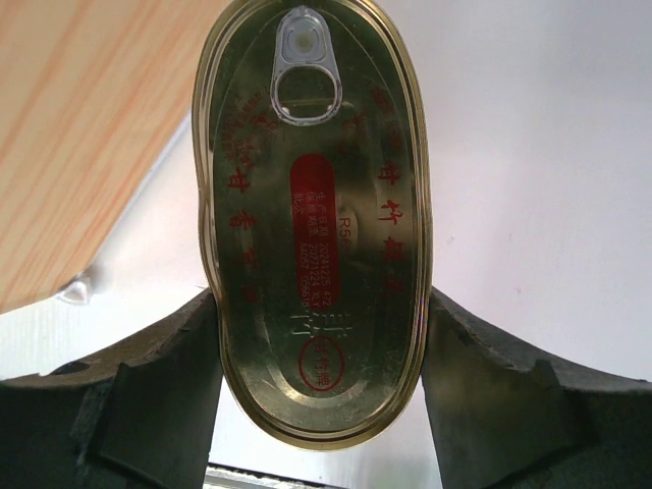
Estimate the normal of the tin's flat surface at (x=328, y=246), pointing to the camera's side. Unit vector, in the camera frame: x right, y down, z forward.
(-0.06, 0.11, -0.99)

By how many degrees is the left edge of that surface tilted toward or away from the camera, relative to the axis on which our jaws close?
Away by 4°.

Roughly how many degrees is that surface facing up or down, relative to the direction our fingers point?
Up by 45°.

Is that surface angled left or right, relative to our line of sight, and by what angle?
Left by 3°.

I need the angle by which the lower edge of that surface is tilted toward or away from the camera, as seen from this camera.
Away by 6°.

